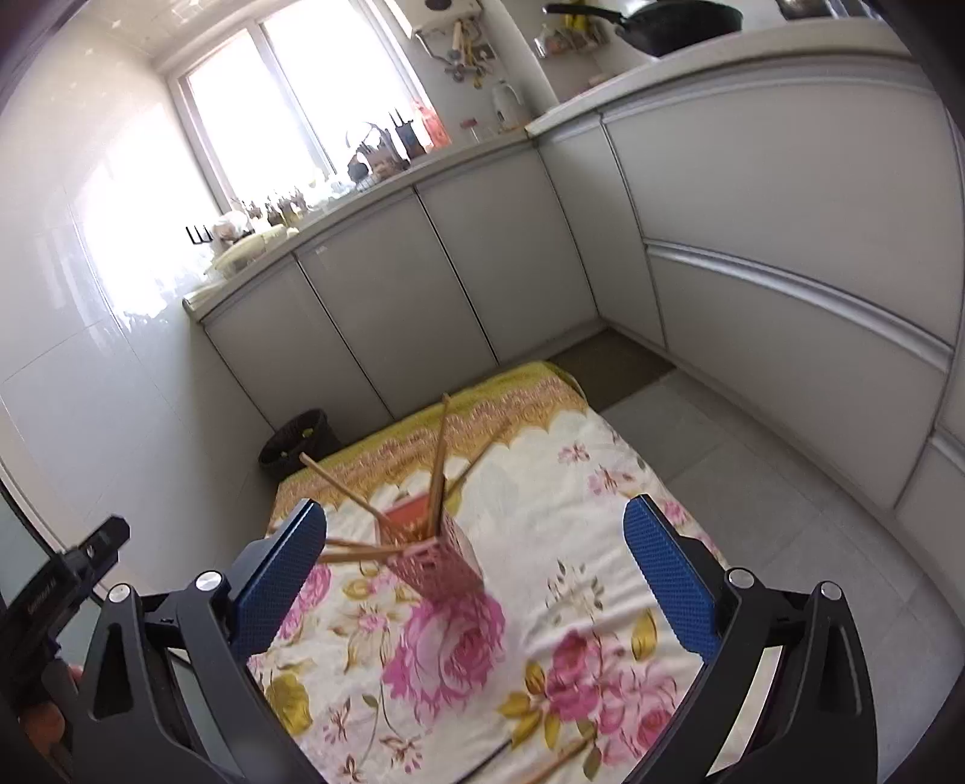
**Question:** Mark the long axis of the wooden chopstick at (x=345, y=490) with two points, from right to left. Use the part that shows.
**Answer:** (x=392, y=524) and (x=300, y=455)

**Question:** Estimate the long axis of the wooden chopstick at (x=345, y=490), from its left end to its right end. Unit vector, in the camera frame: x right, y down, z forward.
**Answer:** (0.83, 0.56, -0.02)

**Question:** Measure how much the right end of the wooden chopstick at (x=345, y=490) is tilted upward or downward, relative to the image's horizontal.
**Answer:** 37° down.

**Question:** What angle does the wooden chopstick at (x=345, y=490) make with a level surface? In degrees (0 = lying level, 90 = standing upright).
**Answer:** 49°.

